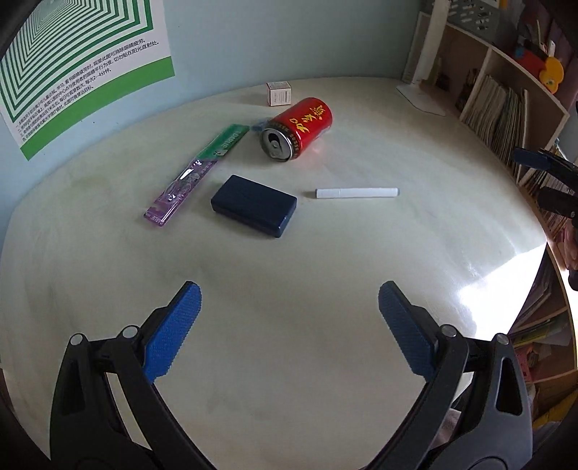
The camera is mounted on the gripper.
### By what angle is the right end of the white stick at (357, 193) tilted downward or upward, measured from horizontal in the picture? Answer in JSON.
{"direction": "up", "degrees": 1}

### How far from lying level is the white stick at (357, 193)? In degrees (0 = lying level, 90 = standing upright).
1°

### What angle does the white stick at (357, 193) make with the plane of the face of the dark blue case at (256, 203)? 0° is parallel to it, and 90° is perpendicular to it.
2°

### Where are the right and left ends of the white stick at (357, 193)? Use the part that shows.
(399, 192) and (315, 194)

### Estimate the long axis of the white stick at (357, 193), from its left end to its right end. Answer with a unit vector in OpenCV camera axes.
x=1.00, y=-0.06, z=0.05

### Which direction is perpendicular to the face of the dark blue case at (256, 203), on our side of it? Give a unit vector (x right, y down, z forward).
x=0.05, y=-0.50, z=-0.86

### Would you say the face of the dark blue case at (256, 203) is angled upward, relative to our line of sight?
yes

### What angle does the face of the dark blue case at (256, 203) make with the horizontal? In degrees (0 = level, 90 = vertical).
2°

